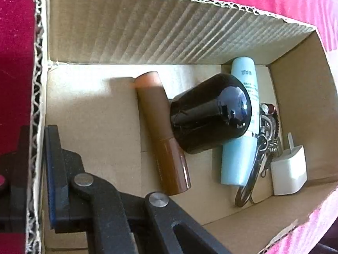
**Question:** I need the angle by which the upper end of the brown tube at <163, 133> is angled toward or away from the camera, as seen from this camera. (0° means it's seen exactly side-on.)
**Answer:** Away from the camera by 1 deg.

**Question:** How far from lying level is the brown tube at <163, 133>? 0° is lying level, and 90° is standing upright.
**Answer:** 2 deg.

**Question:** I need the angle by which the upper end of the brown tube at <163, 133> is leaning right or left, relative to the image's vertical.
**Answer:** Left by 17 deg.

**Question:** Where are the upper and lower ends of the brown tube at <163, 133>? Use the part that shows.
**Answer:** <142, 74> and <179, 193>

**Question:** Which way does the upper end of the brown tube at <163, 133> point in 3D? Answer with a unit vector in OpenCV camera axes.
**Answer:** [-0.34, -0.94, 0.03]

